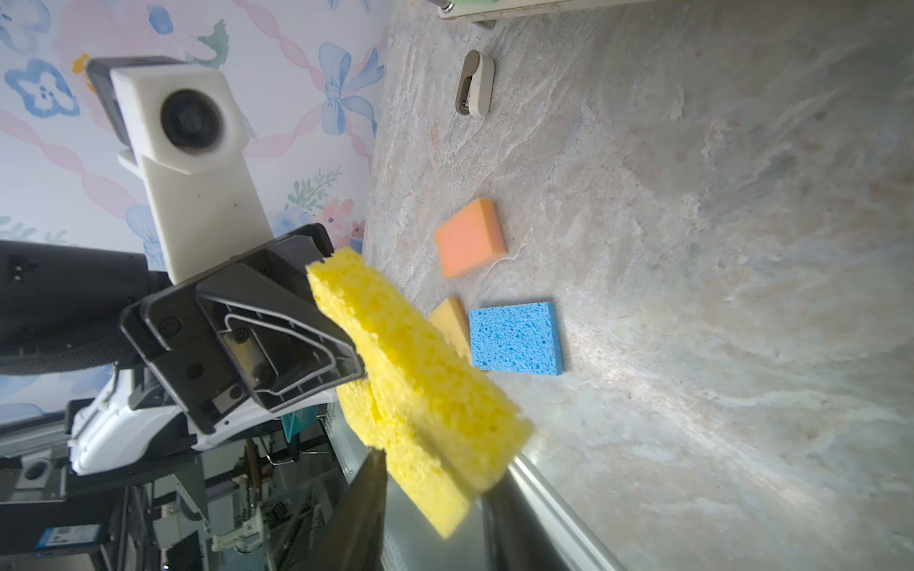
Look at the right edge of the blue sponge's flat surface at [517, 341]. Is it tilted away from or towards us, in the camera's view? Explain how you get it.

Normal (right, down, forward): x=-0.71, y=-0.02, z=-0.70
Result: towards

